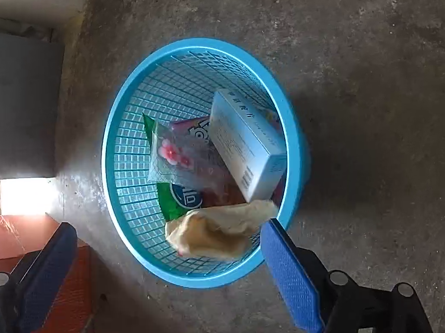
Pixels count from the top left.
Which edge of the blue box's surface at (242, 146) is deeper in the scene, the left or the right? the left edge
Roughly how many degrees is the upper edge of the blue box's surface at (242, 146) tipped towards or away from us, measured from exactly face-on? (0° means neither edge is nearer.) towards us by 7 degrees
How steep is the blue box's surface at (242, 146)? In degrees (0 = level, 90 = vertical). 23 degrees
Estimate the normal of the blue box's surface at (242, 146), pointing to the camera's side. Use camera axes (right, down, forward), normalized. [-0.81, 0.12, -0.57]
